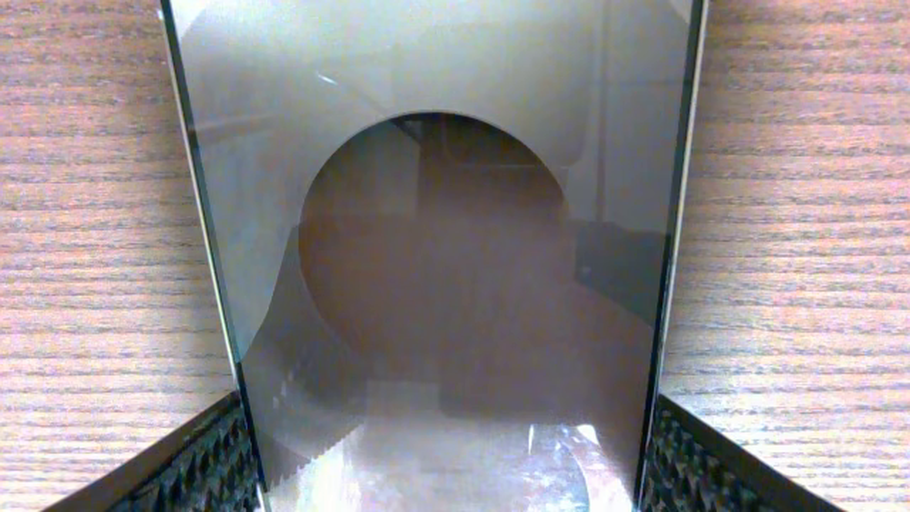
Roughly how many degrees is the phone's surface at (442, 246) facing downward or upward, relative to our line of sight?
18° down
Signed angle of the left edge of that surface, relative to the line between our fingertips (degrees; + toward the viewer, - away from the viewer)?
-1
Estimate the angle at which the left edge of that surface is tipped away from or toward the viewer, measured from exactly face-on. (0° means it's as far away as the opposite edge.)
3° away
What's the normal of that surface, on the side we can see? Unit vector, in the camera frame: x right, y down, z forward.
[-0.03, 0.33, -0.94]
